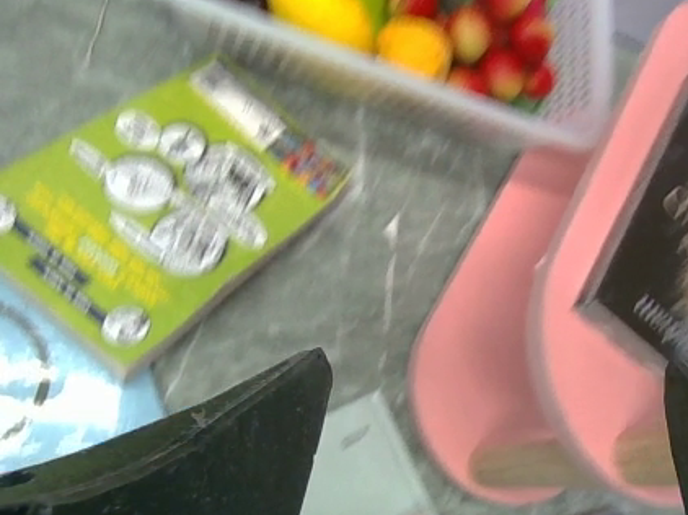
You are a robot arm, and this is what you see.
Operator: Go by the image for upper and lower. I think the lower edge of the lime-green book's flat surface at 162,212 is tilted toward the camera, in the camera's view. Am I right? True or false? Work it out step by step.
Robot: Normal (right, down, forward): x=0.27, y=-0.43, z=-0.86
Result: true
